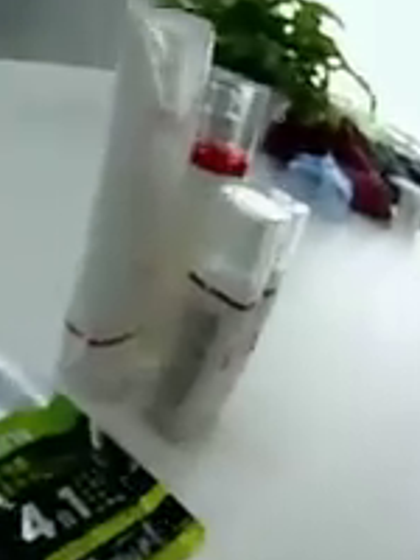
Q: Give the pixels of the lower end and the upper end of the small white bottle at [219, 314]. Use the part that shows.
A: [170, 437] and [257, 190]
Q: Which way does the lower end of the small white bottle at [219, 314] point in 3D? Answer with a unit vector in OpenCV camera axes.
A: x=-0.34, y=0.89, z=0.32
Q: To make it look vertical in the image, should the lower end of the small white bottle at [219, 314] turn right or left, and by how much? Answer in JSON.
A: {"turn": "right", "degrees": 20}
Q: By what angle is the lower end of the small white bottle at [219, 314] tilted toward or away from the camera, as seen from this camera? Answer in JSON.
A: {"direction": "away", "degrees": 22}
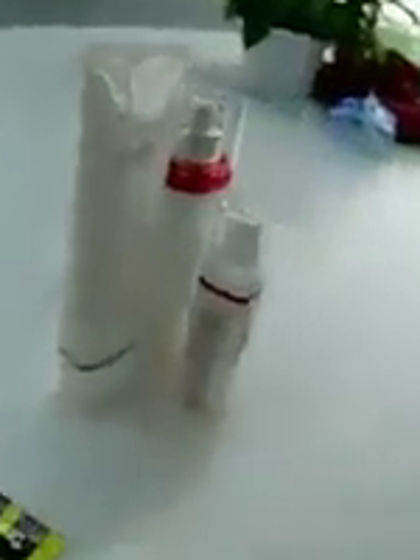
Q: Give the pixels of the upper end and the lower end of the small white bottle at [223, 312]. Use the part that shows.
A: [245, 213] and [199, 410]
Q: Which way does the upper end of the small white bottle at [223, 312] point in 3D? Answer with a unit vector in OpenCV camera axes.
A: x=0.18, y=-0.87, z=-0.45
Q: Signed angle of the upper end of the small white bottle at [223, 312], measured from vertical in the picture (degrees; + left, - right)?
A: -13
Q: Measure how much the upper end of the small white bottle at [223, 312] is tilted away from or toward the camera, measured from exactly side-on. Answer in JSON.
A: {"direction": "toward", "degrees": 30}
